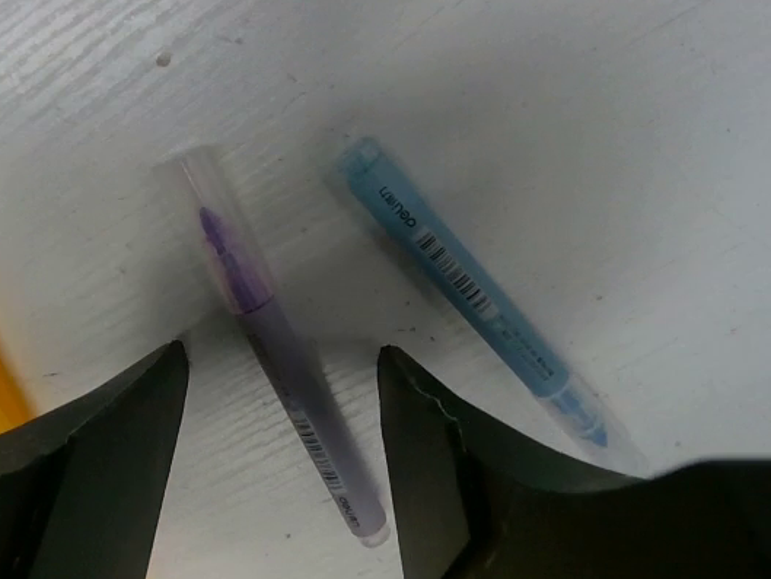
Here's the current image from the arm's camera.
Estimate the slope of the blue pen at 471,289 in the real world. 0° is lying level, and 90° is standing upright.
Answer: 3°
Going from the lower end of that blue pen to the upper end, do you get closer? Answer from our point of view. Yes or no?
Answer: Yes
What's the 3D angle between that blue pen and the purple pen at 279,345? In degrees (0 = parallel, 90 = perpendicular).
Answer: 19°
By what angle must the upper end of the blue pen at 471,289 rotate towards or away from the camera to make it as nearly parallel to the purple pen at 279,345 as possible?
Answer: Turn it 5° away from the camera
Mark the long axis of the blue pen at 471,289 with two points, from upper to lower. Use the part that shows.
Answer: 349,149 and 607,446
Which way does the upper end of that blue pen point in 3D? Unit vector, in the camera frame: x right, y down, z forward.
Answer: x=-0.62, y=-0.66, z=-0.42
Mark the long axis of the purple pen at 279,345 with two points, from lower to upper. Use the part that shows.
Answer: 380,543 and 182,155
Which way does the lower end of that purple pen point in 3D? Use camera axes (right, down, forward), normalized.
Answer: x=0.35, y=0.85, z=0.38
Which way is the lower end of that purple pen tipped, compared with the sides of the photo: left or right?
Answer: Right
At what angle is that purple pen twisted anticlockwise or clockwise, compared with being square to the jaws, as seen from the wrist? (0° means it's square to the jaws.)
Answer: 27° anticlockwise
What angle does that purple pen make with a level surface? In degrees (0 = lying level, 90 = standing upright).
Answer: 0°
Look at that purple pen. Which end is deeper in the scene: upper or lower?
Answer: The lower end
